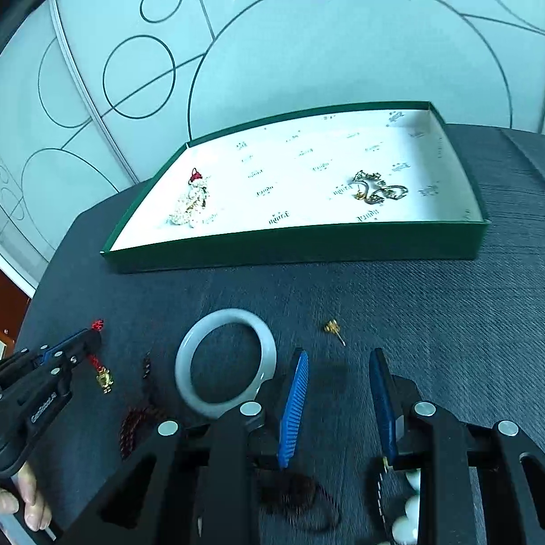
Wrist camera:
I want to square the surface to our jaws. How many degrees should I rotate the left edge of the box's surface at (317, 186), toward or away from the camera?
turn it toward the camera by 9°
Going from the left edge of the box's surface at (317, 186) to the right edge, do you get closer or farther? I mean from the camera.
closer
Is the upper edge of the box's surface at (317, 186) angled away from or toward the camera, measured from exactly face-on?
away from the camera
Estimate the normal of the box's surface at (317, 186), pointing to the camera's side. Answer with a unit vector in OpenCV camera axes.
[-0.35, -0.58, -0.74]
